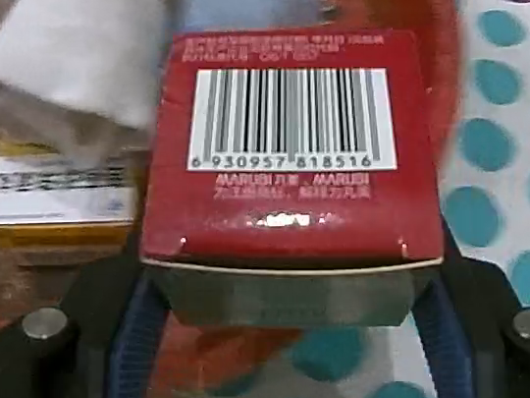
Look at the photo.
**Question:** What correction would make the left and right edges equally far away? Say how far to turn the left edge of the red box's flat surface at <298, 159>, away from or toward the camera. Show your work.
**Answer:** Normal (right, down, forward): (-0.05, -0.42, -0.91)
Result: 0°

